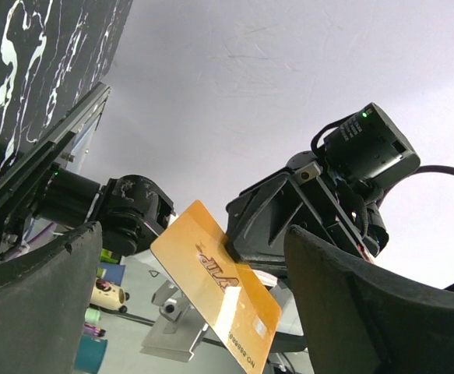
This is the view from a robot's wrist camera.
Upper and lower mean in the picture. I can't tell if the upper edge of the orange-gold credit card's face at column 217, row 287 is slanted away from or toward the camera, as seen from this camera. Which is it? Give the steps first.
Normal (right, down, forward): (0.73, -0.45, -0.52)
Result: away
